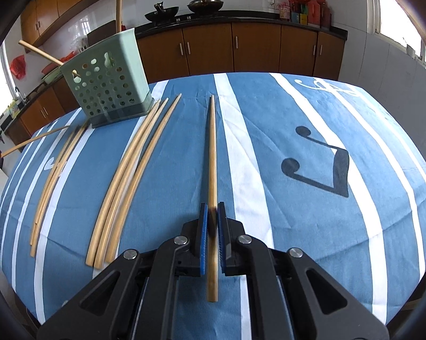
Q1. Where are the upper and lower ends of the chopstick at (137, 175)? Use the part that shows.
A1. (181, 93) and (108, 262)

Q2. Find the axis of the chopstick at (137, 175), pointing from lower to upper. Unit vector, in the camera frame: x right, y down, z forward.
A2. [0.13, -0.80, 0.58]

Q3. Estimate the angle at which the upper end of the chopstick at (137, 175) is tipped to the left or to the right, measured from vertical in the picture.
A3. 23 deg to the right

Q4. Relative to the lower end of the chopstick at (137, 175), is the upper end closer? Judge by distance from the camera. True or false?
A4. false

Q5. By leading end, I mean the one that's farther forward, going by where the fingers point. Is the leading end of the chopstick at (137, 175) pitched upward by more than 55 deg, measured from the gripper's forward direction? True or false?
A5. false

